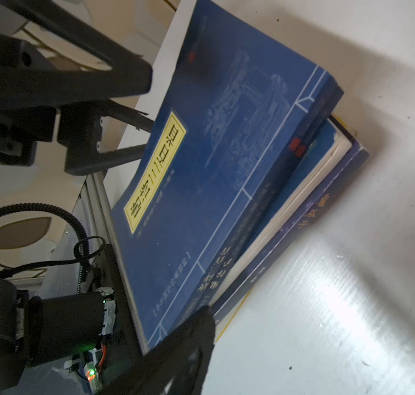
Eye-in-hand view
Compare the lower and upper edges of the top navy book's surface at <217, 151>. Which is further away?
The upper edge
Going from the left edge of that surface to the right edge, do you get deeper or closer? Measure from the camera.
Closer
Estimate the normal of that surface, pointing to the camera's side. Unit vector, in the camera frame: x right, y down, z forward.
(-0.84, -0.10, -0.54)
